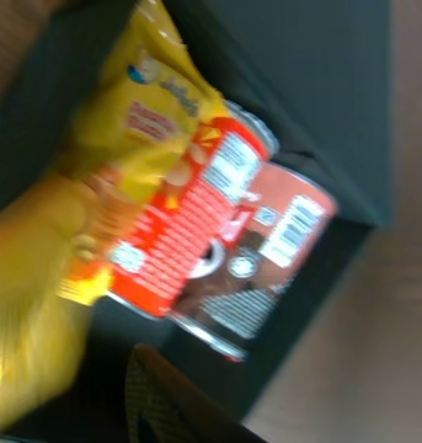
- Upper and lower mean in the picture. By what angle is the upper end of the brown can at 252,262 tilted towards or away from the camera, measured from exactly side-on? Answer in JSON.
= {"direction": "away", "degrees": 6}
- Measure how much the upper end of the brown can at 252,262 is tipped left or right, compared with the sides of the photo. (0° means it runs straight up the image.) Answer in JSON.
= {"direction": "right", "degrees": 31}
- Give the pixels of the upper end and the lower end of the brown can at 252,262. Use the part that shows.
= 304,176 and 203,342
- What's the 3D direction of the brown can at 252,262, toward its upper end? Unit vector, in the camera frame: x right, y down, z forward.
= x=0.48, y=-0.87, z=0.14
